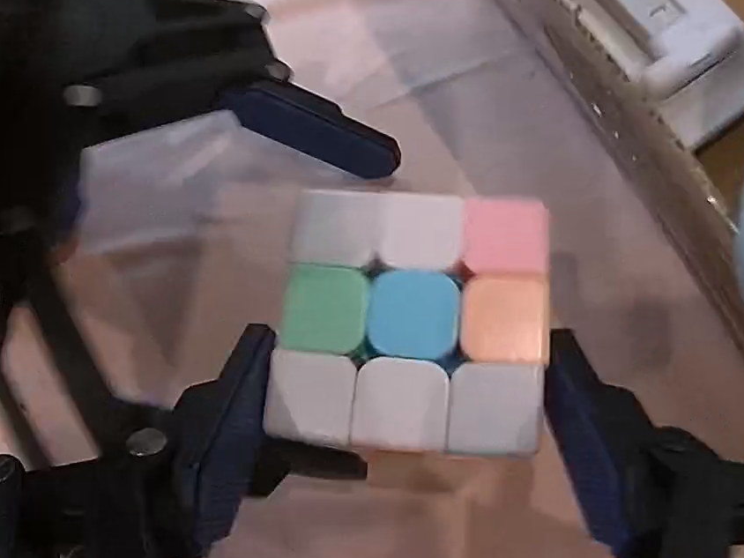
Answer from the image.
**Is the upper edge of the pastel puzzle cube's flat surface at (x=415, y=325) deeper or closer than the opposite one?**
deeper

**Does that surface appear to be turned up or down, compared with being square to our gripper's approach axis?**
up

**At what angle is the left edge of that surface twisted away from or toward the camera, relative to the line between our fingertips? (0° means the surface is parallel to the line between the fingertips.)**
away by 4 degrees

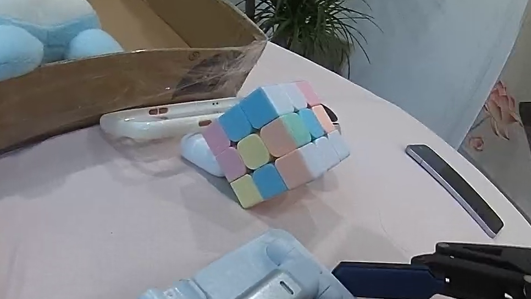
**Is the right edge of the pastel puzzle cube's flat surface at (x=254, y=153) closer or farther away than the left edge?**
closer

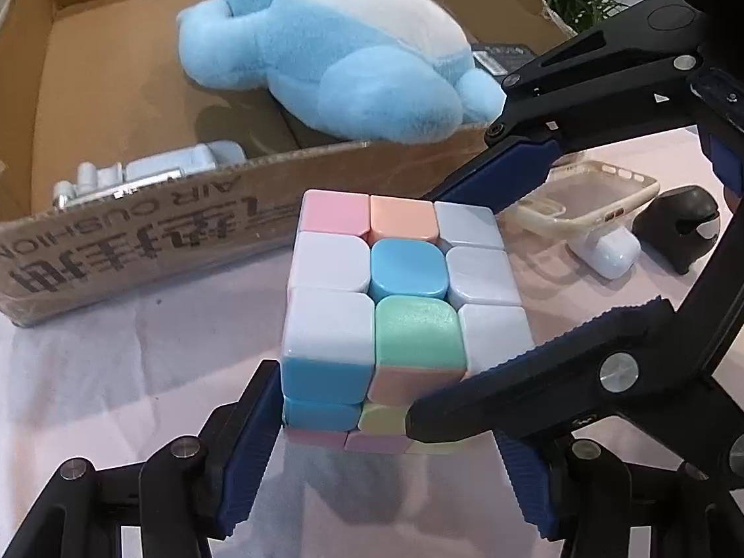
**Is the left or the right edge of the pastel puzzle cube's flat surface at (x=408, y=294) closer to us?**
left

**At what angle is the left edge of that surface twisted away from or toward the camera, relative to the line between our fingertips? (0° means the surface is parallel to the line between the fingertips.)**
toward by 7 degrees

